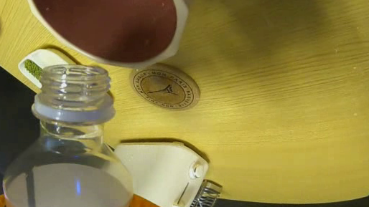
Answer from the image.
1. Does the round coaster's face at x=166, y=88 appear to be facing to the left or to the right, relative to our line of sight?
To the left.
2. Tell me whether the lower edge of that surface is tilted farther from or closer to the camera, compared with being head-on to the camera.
Farther from the camera.
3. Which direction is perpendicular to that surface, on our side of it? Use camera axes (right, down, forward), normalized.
[-0.25, 0.81, -0.53]
